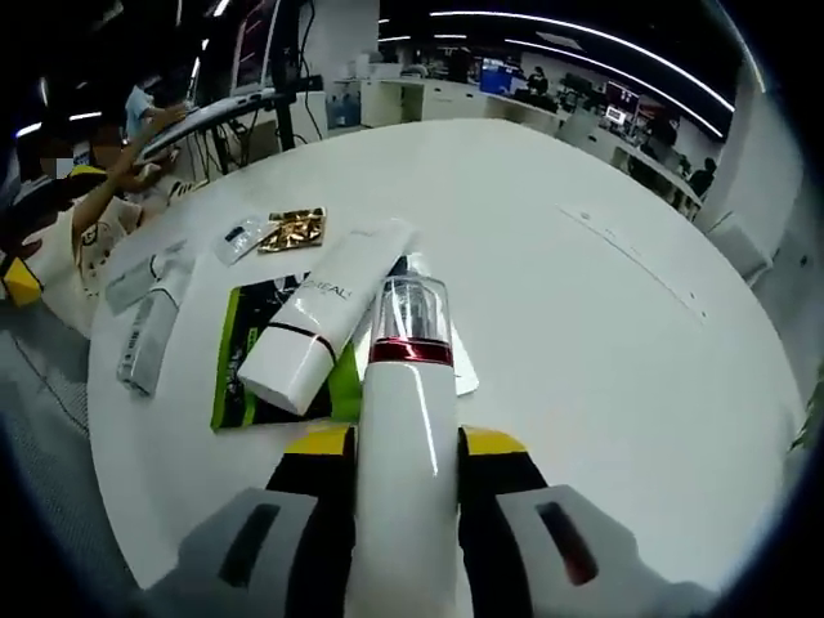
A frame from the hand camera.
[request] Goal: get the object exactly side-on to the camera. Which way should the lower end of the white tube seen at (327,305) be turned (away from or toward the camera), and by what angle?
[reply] Turn it 47 deg away from the camera.
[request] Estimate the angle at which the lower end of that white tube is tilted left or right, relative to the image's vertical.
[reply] 35 deg left.
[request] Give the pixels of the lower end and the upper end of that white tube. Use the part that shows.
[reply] (264,401) and (396,214)
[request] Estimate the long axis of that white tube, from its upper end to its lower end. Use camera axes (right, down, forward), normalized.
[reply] x=-0.25, y=0.65, z=-0.72
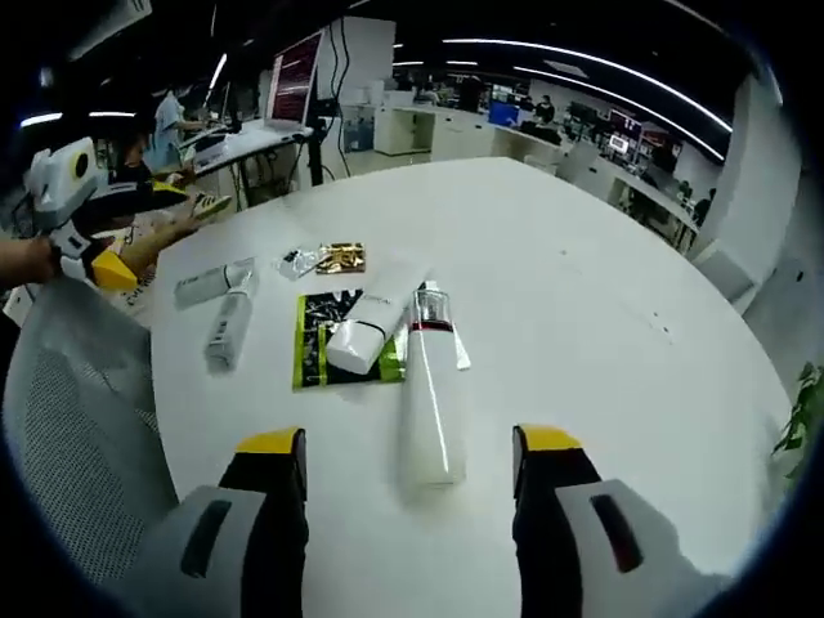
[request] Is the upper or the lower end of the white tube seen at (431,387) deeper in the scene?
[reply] Upper.
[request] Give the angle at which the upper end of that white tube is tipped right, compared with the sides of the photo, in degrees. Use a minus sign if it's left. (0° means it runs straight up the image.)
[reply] -3
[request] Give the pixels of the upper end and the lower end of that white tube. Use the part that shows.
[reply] (425,289) and (436,484)
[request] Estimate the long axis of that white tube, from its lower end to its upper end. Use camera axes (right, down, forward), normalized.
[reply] x=-0.01, y=-0.70, z=0.71
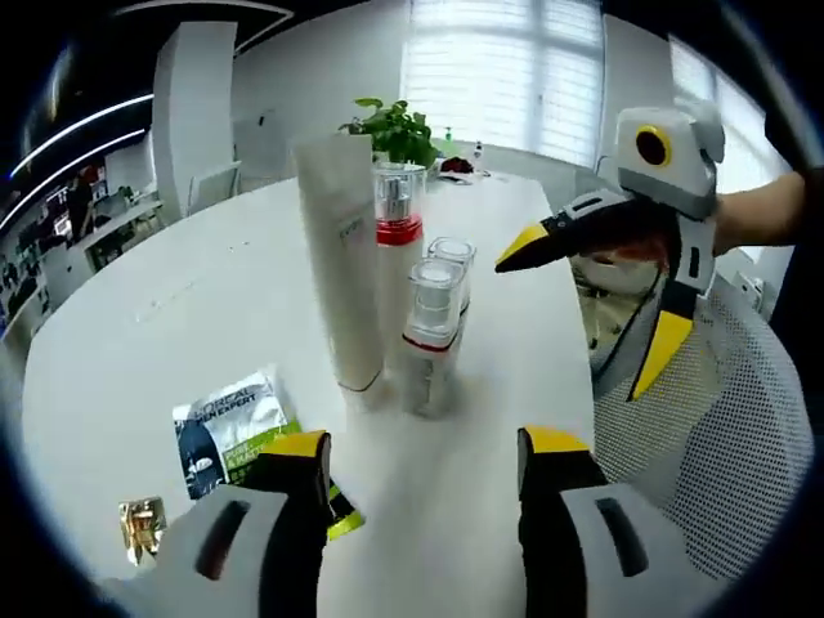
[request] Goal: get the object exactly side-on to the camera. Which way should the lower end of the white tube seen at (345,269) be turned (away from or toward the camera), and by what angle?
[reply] Turn it 35 deg toward the camera.
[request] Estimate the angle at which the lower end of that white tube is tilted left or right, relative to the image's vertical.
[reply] 7 deg right.
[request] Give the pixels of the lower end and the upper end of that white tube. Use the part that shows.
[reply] (367,403) and (335,135)
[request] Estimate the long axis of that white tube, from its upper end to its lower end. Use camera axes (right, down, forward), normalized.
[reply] x=-0.01, y=0.81, z=0.59
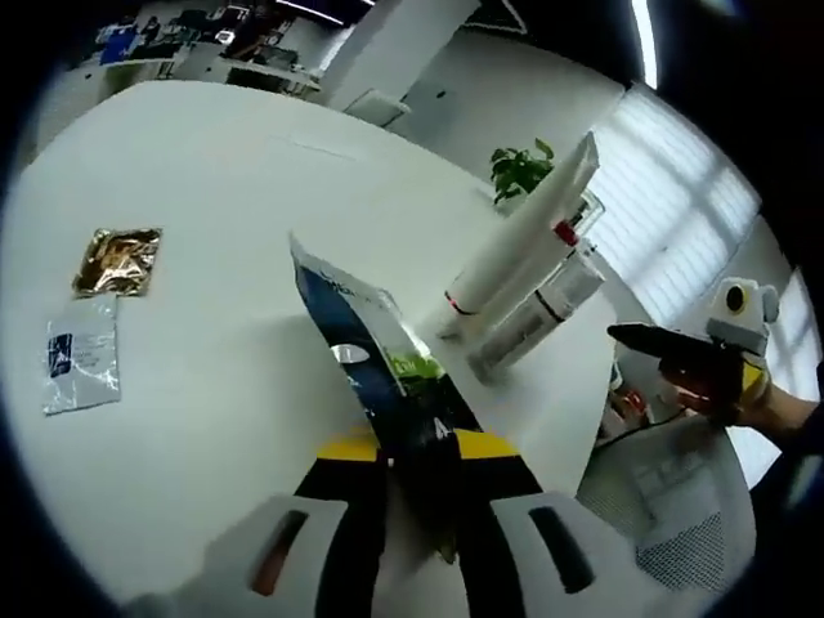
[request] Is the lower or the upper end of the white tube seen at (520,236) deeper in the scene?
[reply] Lower.
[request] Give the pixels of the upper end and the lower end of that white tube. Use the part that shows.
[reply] (598,140) and (436,331)
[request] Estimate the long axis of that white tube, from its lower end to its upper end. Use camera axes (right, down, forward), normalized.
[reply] x=0.50, y=-0.64, z=-0.58
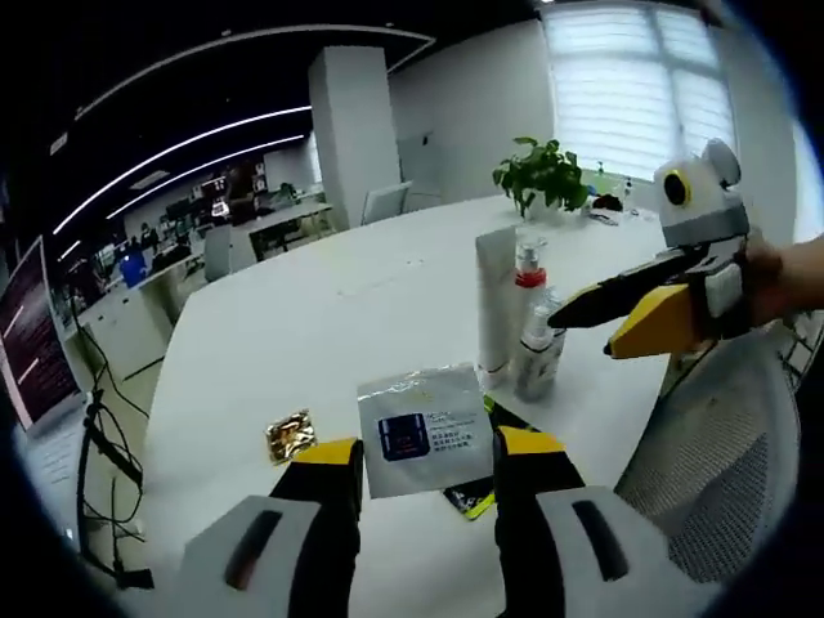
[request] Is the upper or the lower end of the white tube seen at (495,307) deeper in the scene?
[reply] Lower.
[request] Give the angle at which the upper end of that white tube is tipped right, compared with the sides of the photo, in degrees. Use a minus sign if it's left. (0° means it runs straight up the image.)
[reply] 0
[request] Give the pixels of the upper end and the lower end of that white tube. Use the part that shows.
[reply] (493,227) and (493,388)
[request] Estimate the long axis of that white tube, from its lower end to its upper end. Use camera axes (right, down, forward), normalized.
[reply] x=-0.15, y=-0.86, z=-0.48
